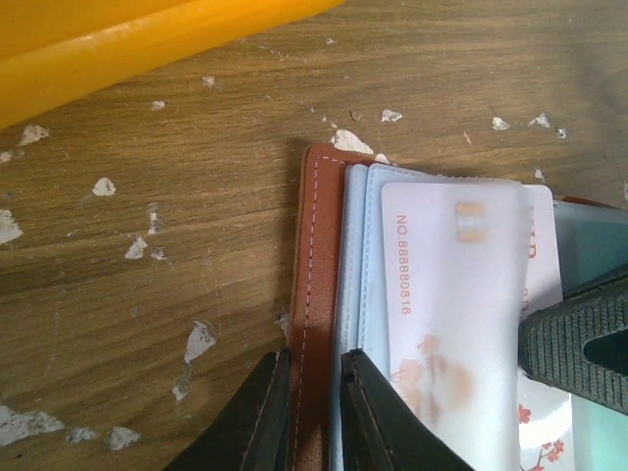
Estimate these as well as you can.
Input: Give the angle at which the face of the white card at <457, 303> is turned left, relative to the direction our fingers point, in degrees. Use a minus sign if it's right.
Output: -15
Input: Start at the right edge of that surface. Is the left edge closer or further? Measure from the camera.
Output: Closer.
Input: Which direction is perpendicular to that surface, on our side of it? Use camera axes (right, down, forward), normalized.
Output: (0.21, -0.12, -0.97)
